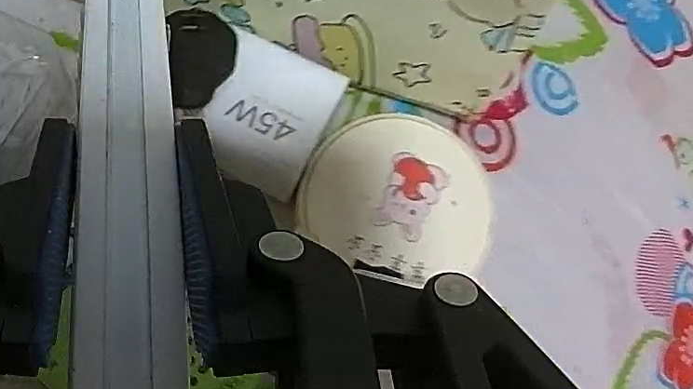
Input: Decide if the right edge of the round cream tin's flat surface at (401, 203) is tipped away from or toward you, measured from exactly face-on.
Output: Away from me.
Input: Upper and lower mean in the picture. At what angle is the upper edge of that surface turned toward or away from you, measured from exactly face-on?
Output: 22 degrees away from me.
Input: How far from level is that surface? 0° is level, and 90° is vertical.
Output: 1 degree.
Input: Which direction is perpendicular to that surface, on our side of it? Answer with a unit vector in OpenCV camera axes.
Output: (0.23, -0.37, -0.90)
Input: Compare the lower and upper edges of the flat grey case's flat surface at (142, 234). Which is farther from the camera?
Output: The upper edge.
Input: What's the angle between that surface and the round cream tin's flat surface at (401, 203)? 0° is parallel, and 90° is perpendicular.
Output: 8 degrees.
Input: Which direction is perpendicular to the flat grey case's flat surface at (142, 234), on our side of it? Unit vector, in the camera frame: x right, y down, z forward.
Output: (0.25, -0.49, -0.83)
